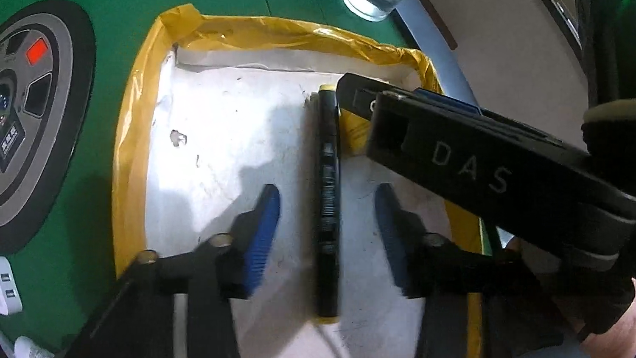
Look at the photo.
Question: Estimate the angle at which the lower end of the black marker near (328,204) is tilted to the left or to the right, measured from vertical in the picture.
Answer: 1° to the left.

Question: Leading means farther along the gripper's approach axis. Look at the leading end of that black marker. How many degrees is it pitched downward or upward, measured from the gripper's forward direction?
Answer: 53° upward.

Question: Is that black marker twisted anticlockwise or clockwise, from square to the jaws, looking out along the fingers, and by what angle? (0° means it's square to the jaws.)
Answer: 1° clockwise.

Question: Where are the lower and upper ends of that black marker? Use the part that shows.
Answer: (326,323) and (329,84)

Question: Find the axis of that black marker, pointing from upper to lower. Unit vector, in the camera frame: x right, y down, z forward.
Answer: (-0.02, 0.98, -0.17)

